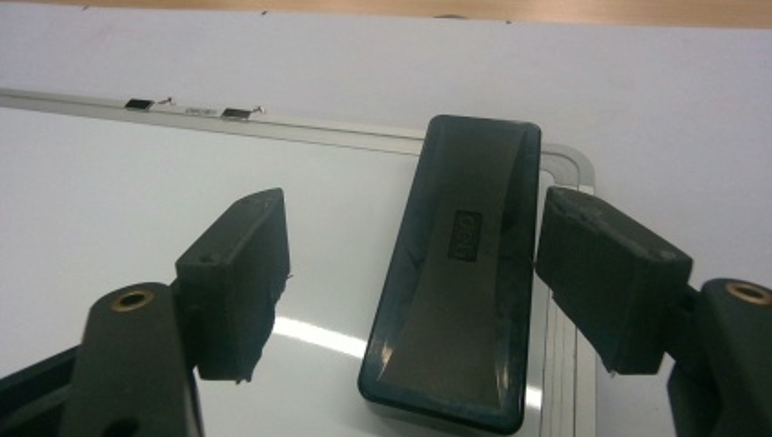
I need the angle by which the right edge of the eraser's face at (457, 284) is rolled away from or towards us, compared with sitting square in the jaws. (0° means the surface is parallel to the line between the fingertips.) 7° towards us
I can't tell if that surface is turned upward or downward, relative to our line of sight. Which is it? upward
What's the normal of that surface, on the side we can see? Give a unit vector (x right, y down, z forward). [-0.11, -0.55, -0.83]
